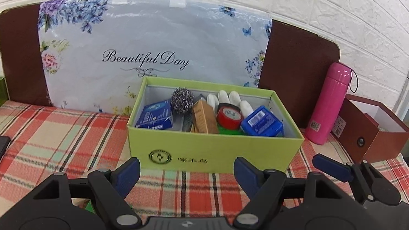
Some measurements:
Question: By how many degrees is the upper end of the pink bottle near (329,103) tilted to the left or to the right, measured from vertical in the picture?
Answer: To the right by 22 deg.

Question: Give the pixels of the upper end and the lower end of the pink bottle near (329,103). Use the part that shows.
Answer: (343,64) and (312,141)

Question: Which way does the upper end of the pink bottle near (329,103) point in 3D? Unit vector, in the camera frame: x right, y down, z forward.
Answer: x=0.26, y=-0.89, z=-0.37

